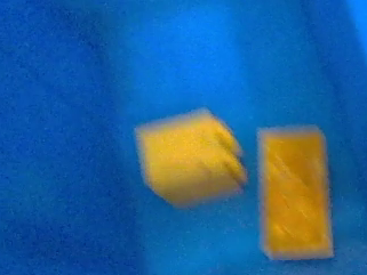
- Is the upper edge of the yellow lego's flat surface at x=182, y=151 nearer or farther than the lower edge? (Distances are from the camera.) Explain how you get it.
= Normal (right, down, forward): (-0.35, -0.41, -0.84)
Result: farther
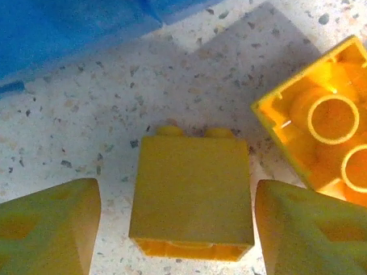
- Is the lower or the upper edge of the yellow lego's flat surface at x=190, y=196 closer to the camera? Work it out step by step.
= Normal (right, down, forward): (-0.04, -0.44, -0.90)
Result: lower
